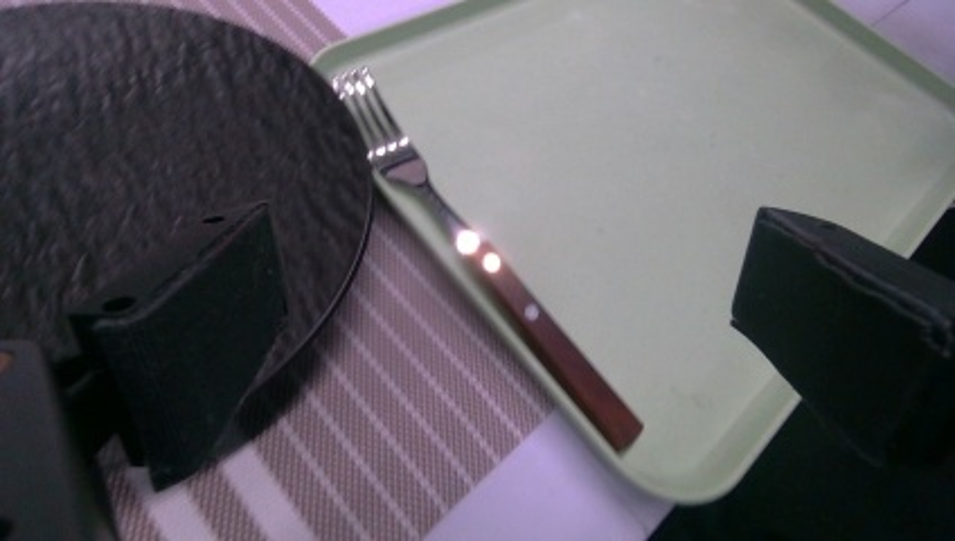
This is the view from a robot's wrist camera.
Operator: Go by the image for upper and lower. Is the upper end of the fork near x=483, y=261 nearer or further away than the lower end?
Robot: further away
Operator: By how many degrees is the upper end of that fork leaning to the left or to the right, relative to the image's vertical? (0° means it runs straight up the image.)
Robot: 39° left
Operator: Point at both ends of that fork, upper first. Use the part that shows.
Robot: x=333, y=78 and x=632, y=443
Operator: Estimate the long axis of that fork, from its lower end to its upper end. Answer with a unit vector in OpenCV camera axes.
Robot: x=-0.61, y=-0.75, z=0.26
